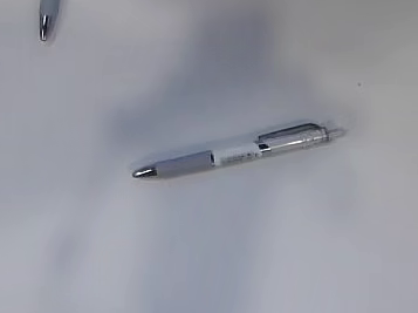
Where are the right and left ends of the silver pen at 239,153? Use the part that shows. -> 344,128 and 133,177
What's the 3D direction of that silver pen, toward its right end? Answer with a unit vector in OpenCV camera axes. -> [0.97, -0.23, 0.06]
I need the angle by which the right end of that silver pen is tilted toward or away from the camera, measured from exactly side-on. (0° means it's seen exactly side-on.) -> 7 degrees away from the camera
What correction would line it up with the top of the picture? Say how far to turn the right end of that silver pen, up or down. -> turn it 13 degrees down
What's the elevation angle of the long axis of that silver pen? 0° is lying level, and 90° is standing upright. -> 1 degree
